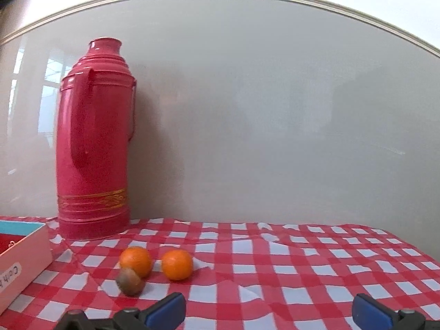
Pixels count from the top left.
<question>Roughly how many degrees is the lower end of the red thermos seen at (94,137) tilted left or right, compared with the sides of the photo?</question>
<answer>4° left</answer>
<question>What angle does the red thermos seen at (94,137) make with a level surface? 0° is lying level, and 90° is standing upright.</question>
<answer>88°</answer>
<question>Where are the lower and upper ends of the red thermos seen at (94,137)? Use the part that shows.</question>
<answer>(97,239) and (110,37)</answer>
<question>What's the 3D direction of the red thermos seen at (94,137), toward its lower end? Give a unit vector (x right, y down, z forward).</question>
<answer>x=-0.09, y=0.99, z=0.10</answer>
